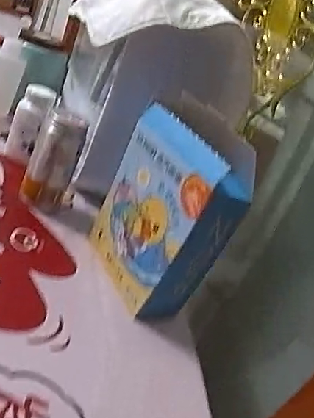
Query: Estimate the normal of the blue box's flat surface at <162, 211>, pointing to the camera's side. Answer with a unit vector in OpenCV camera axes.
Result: [-0.70, -0.08, -0.71]
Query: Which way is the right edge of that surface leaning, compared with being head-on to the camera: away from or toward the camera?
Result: Toward the camera
